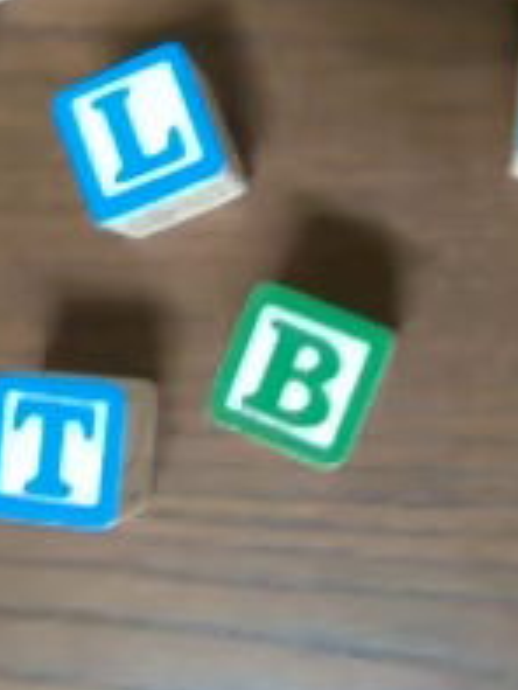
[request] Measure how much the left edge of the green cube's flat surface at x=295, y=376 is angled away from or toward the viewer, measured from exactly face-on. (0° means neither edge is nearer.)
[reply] 7 deg away.
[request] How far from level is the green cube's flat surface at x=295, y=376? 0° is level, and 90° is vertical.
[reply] 0 deg.
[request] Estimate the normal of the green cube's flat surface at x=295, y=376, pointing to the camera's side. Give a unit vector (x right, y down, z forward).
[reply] x=-0.16, y=-0.02, z=-0.99
